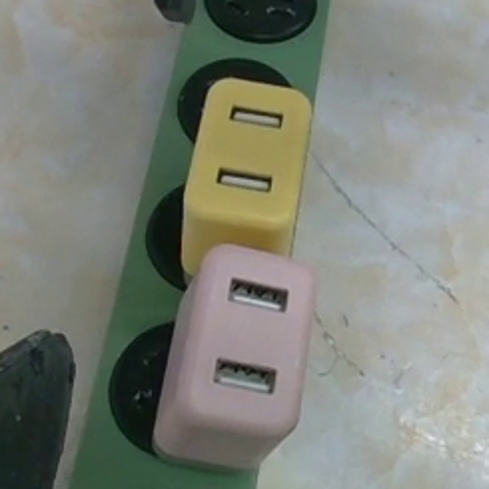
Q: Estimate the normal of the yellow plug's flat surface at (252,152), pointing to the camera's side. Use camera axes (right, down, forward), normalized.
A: (0.05, -0.46, -0.89)
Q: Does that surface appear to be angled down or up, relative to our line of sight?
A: Up
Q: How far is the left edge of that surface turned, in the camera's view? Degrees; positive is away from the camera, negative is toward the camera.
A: -4
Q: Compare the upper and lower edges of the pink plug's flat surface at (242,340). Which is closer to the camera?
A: The lower edge
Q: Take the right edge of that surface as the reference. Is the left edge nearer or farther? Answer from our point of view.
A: Nearer
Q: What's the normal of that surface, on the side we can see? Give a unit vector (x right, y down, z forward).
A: (0.15, -0.40, -0.90)
